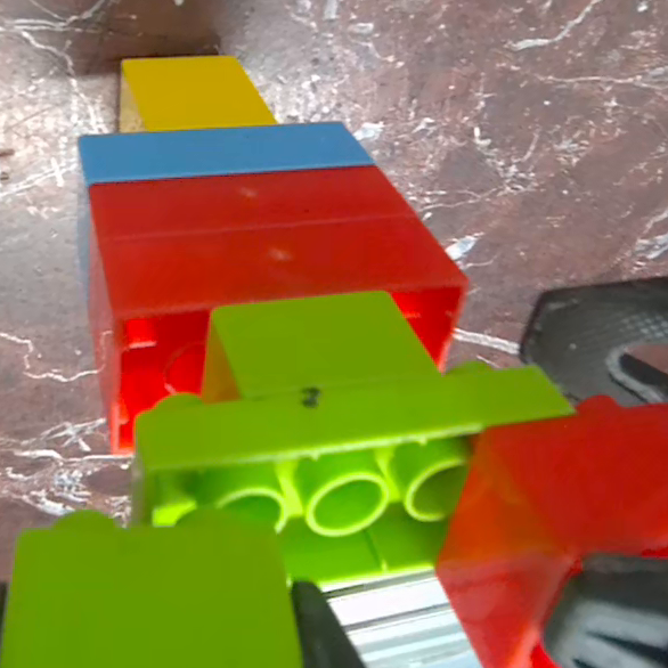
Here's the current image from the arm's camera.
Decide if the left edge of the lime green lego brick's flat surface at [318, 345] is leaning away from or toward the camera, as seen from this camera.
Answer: Toward
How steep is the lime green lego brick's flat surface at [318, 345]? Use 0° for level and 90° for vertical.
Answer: 90 degrees
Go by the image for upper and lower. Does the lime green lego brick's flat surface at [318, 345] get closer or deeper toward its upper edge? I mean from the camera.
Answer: Deeper
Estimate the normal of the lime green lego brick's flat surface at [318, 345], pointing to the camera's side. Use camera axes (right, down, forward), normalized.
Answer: x=0.16, y=-0.75, z=-0.64
